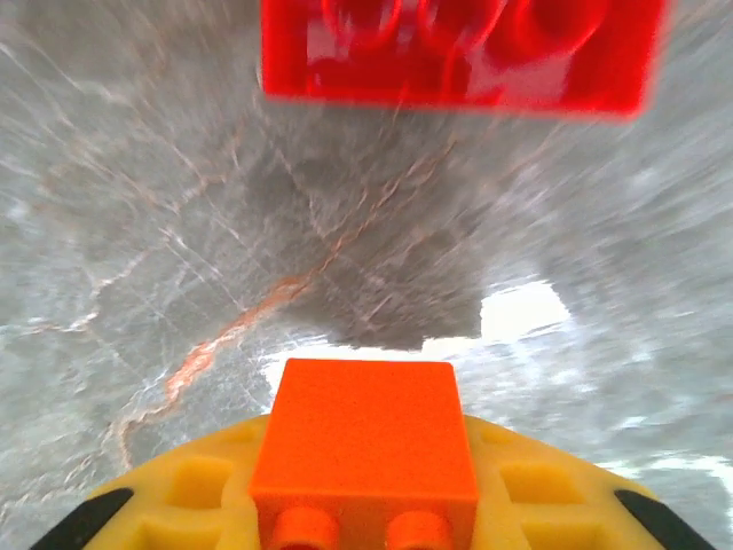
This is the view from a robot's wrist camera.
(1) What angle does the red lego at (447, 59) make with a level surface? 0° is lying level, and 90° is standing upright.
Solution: 1 degree.
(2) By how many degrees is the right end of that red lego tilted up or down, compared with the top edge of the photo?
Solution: Down by 2 degrees.
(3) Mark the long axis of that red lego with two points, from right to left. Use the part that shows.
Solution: (653, 67) and (261, 54)
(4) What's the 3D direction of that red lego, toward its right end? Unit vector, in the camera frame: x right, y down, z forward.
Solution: [1.00, 0.04, -0.03]
